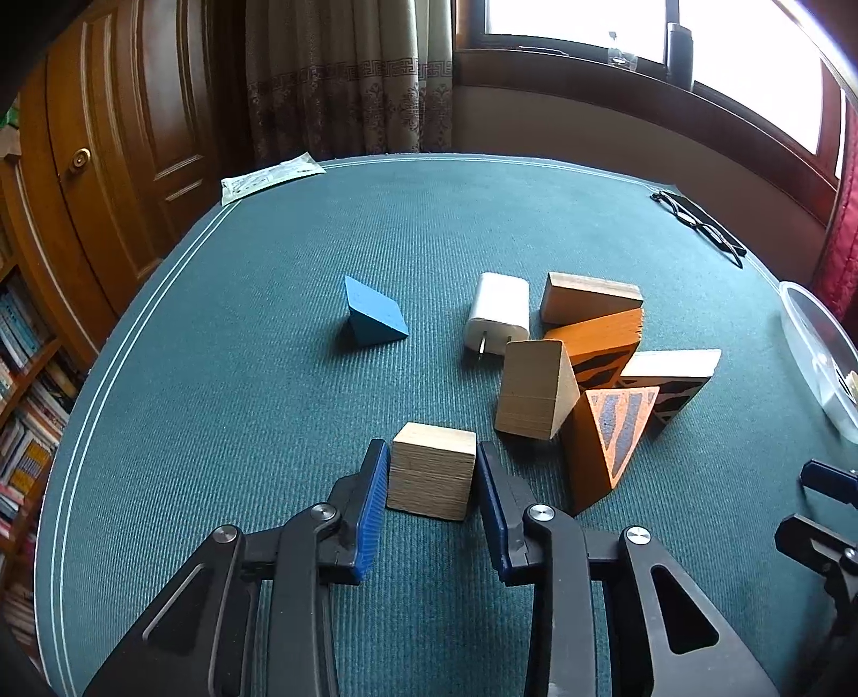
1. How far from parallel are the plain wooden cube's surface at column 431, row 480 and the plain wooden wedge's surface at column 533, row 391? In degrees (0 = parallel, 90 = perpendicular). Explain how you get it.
Normal (right, down, forward): [-0.16, 0.01, -0.99]
Other normal: [-0.76, -0.17, -0.62]
Result: 43°
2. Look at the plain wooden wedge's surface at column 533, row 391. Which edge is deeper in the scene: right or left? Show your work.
Normal (right, down, forward): [-0.76, -0.17, -0.62]
Result: Left
